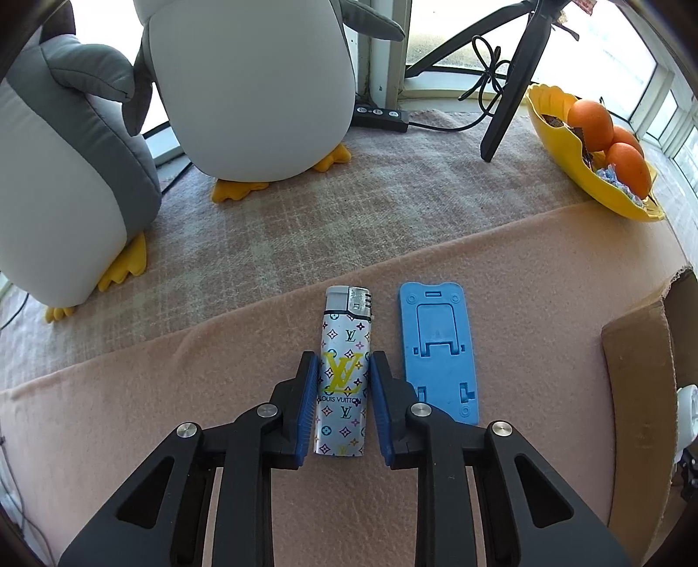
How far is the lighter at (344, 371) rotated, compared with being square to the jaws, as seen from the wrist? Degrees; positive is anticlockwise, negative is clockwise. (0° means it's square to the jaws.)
-2

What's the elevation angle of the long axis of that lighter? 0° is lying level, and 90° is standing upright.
5°

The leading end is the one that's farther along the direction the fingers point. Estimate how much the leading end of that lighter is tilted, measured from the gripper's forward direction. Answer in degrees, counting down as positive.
-57

